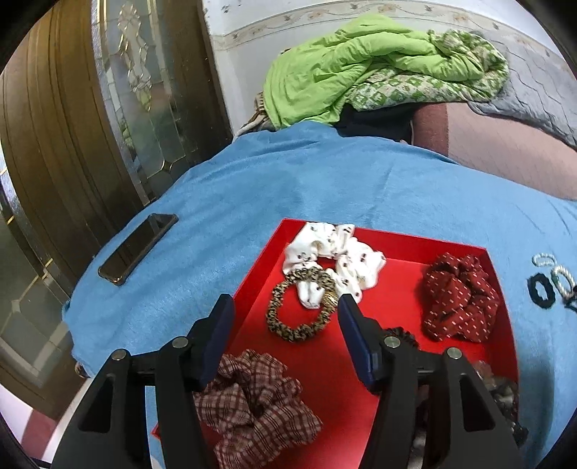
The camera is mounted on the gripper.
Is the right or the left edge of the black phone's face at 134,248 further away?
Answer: left
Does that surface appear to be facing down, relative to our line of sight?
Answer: no
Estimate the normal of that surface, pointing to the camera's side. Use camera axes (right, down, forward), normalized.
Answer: [-0.12, -0.76, -0.63]
